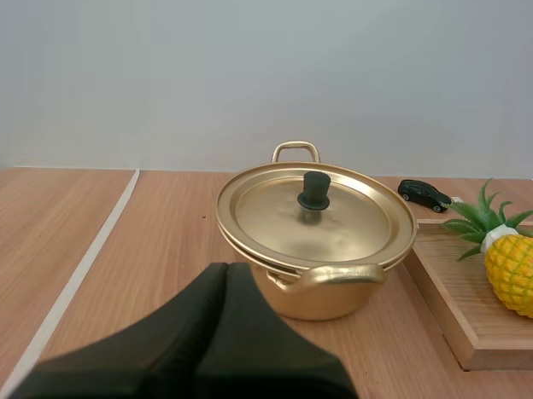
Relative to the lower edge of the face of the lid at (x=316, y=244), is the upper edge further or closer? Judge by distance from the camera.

further

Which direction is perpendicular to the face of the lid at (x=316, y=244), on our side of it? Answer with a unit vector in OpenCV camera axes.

[0.05, -0.86, -0.50]

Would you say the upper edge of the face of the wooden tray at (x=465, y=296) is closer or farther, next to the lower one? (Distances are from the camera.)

farther

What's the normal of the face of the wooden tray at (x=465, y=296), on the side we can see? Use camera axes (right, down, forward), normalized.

[0.05, -0.85, -0.52]

